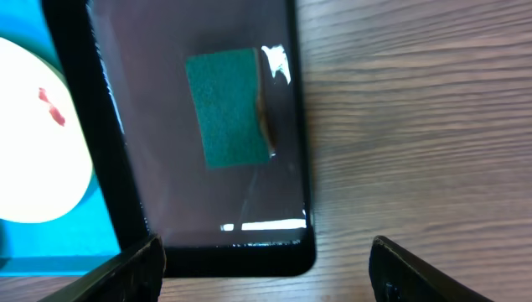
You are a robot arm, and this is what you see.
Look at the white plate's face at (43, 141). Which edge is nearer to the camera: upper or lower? Upper.
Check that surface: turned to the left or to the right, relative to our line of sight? Left.
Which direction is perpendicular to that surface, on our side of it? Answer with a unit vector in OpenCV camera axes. x=-0.14, y=0.31, z=-0.94
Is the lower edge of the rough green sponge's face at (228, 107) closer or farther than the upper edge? Farther.
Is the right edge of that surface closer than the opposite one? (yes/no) Yes.
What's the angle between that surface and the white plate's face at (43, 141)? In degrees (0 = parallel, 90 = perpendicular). 2 degrees.
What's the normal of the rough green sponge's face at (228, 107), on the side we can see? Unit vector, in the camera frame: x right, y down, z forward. x=-0.10, y=0.31, z=-0.95
